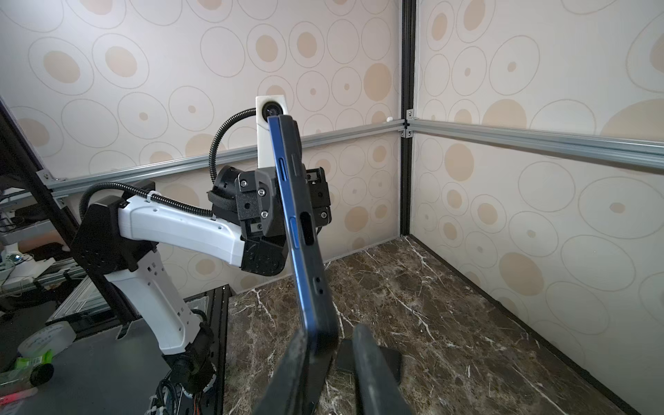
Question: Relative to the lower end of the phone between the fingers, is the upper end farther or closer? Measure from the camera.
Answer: farther

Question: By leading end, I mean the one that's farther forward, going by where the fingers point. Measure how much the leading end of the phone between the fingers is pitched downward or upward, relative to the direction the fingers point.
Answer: upward by 31 degrees

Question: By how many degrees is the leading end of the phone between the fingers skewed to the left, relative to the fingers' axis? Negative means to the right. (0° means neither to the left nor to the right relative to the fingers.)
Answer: 16

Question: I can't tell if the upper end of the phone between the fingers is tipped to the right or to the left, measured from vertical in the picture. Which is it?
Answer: to the left

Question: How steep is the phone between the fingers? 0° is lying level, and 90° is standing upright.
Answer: 33 degrees

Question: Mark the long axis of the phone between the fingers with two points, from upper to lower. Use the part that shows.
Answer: 278,115 and 326,353

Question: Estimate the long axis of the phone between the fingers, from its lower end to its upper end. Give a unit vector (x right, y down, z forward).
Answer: [-0.25, -0.82, 0.51]

